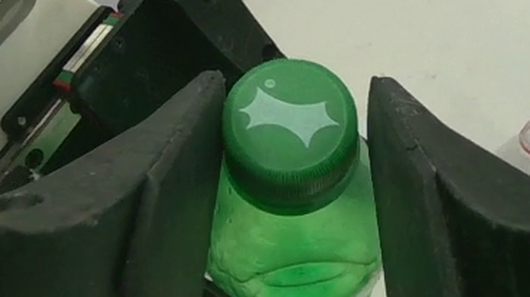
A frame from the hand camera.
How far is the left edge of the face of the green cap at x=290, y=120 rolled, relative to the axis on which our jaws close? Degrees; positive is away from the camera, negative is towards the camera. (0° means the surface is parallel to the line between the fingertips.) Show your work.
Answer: Normal (right, down, forward): [-0.06, -0.38, -0.92]
Line between the fingertips: [1.00, 0.01, -0.06]
Result: 1
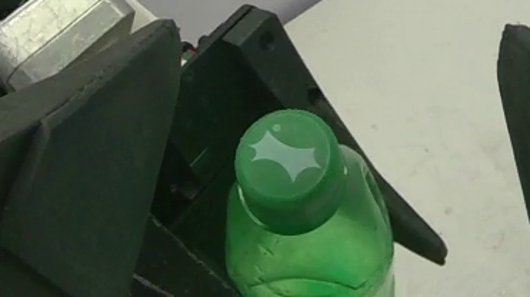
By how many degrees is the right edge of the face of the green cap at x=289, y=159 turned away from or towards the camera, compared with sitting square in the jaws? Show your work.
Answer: Normal (right, down, forward): [-0.16, -0.16, -0.97]
Line between the fingertips: [0.99, 0.02, -0.12]
Result: 3° towards
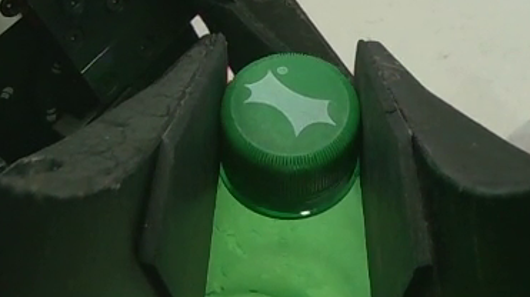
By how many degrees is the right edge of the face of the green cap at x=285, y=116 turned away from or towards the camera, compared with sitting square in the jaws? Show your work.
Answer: Normal (right, down, forward): [0.01, -0.49, -0.87]
Line between the fingertips: [1.00, 0.01, -0.05]
Result: 3° away
